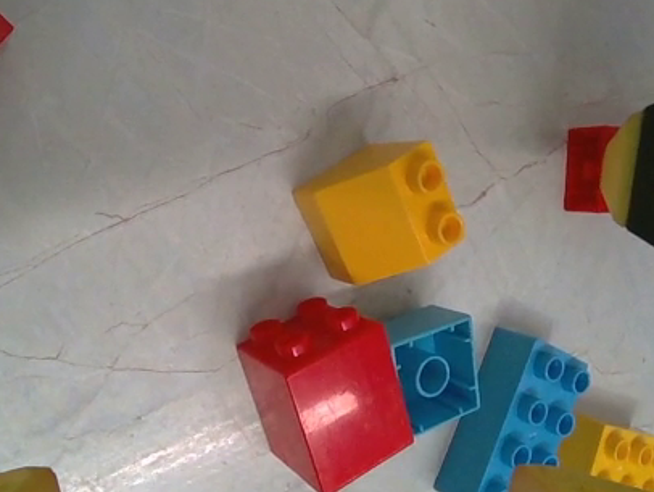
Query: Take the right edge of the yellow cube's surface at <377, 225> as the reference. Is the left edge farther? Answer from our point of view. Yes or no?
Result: Yes.
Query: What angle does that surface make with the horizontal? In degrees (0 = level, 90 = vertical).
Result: 48°.
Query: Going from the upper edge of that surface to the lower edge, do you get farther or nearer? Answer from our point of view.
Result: Farther.
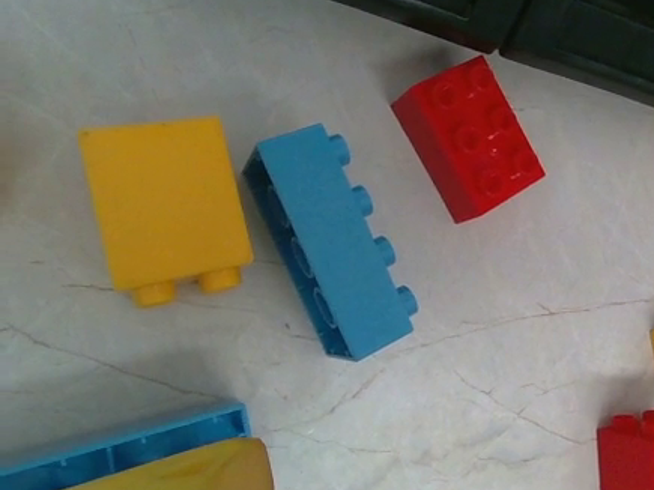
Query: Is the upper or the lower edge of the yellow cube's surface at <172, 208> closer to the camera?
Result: The lower edge.
